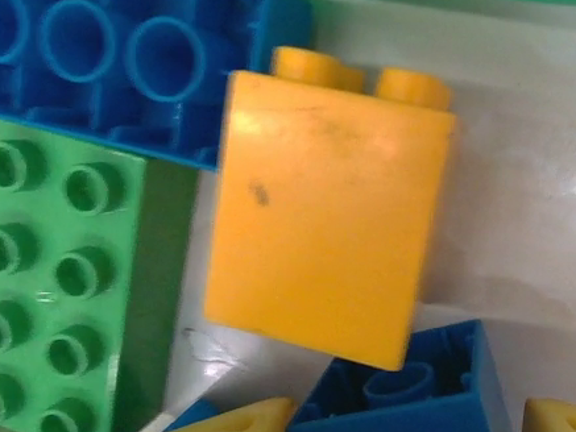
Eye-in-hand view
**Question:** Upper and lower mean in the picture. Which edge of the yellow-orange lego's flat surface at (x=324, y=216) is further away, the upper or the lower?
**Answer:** lower

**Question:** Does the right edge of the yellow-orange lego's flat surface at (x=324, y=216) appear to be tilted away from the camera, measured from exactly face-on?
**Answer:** no

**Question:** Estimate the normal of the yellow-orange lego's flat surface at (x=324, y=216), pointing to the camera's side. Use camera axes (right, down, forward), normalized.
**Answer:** x=-0.35, y=0.15, z=-0.93

